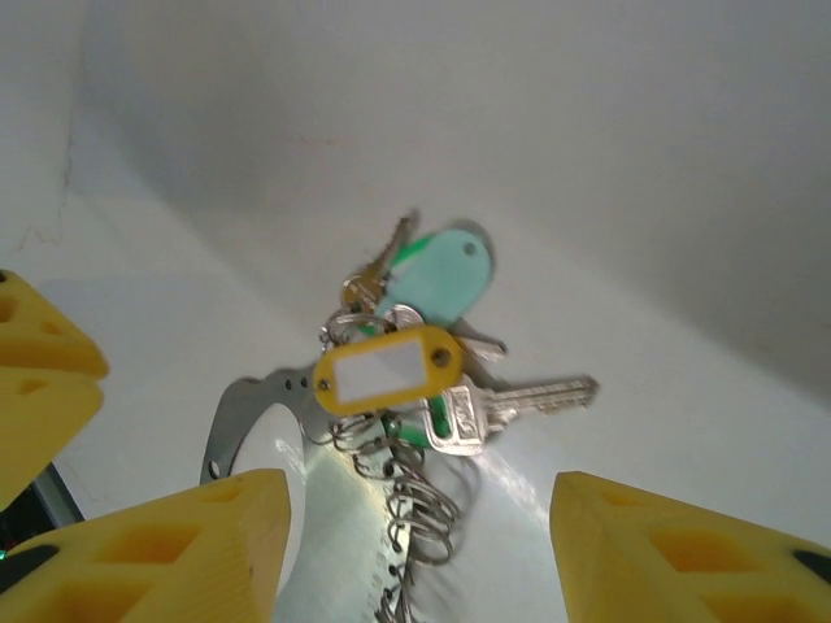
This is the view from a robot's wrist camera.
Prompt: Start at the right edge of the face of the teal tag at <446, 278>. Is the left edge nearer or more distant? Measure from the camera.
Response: more distant

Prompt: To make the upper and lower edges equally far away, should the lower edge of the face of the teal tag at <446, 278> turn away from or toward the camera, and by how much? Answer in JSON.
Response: {"turn": "toward", "degrees": 3}

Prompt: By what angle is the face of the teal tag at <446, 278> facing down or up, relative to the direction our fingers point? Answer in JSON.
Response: {"direction": "up", "degrees": 19}

